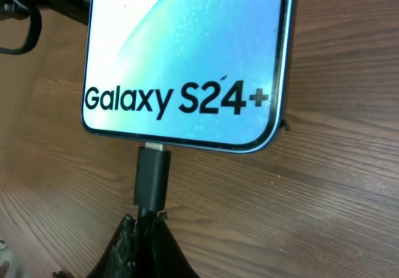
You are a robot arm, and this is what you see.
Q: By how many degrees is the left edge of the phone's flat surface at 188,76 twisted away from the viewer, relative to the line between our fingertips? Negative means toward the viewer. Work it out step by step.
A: Normal (right, down, forward): (-0.42, -0.08, -0.90)
Line between the fingertips: (0.98, 0.01, 0.19)
Result: 36
